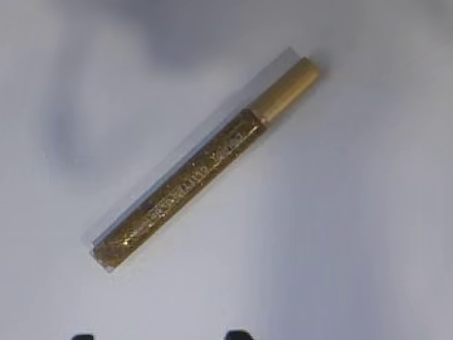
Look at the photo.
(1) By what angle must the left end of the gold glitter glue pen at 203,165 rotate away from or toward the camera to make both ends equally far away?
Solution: turn it 5 deg toward the camera
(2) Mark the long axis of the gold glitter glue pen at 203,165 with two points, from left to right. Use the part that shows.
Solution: 97,260 and 314,65
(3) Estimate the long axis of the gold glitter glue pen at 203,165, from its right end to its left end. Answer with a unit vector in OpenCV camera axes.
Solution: x=-0.74, y=0.67, z=0.05
